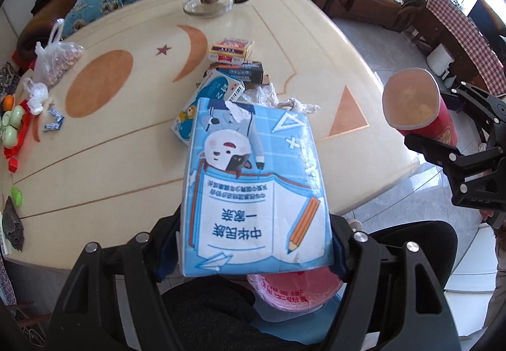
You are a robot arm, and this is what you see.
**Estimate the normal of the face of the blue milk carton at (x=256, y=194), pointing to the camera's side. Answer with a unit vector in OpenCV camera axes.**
x=0.25, y=-0.38, z=-0.89

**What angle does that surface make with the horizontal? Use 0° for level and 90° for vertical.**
15 degrees

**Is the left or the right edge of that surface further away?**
Right

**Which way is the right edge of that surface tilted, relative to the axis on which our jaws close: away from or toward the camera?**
Away

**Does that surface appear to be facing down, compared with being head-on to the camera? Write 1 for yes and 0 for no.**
0

